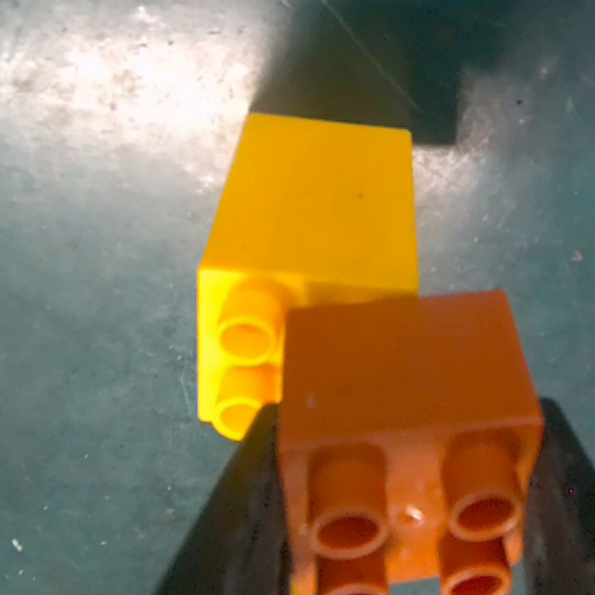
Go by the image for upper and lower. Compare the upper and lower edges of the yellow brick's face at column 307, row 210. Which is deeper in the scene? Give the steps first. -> Normal (right, down, forward): (0.07, -0.67, -0.73)
Result: upper
